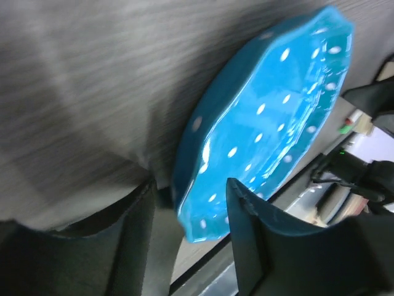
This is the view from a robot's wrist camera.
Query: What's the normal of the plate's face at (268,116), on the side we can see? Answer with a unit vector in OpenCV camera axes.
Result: (0.63, 0.52, -0.58)
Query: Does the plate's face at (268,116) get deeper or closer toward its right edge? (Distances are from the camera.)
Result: deeper
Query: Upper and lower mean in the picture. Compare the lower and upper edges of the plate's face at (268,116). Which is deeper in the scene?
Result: the lower edge
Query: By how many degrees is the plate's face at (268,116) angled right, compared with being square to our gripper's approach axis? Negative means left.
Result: 39
